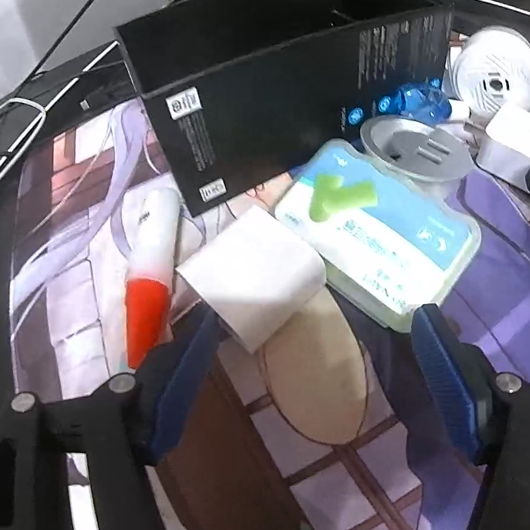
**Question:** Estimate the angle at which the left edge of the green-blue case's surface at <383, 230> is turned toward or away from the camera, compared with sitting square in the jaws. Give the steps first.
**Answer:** Normal (right, down, forward): (-0.30, -0.29, -0.91)
Line between the fingertips: (0.99, 0.01, -0.12)
Result: away from the camera by 11°

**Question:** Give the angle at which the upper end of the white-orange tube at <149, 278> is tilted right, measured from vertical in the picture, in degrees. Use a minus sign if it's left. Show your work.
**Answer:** Ends: upper <166, 188>; lower <140, 370>
Result: 8

